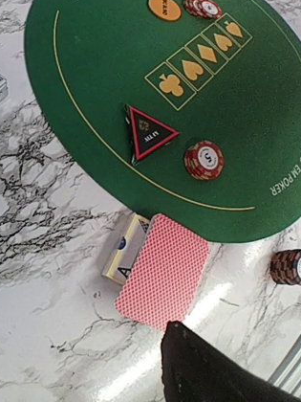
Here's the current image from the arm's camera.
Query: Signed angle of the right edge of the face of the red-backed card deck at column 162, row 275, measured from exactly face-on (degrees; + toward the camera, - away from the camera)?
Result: -23
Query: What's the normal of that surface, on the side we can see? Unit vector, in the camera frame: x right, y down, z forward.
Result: [0.35, -0.21, -0.91]
